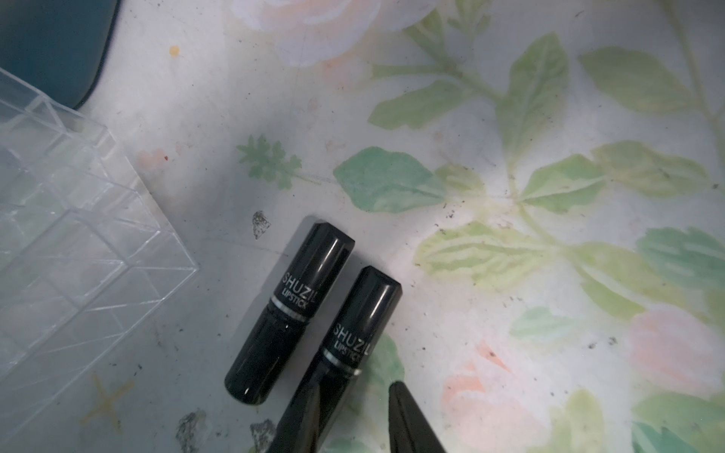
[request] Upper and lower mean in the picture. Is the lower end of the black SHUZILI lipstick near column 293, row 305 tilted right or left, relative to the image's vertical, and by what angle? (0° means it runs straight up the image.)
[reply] left by 29 degrees
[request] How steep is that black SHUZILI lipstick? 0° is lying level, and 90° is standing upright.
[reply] 3 degrees
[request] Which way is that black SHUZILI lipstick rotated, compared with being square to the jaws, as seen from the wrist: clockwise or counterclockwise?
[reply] clockwise
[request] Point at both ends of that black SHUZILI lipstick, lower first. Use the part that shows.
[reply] column 240, row 401 and column 335, row 227
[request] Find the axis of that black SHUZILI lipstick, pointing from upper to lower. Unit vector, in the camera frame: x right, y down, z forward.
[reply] (-0.51, 0.86, -0.05)
